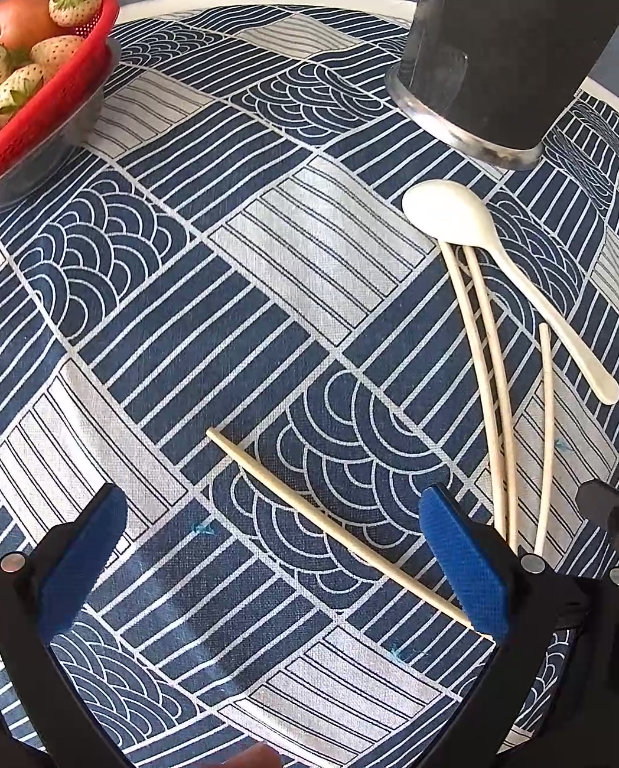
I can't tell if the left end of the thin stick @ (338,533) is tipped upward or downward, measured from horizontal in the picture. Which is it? Up
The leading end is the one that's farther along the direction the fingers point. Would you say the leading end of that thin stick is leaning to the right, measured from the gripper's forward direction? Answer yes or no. No
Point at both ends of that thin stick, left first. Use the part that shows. (207,429) and (473,625)
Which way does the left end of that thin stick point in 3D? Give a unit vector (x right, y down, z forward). [-0.78, -0.62, 0.02]
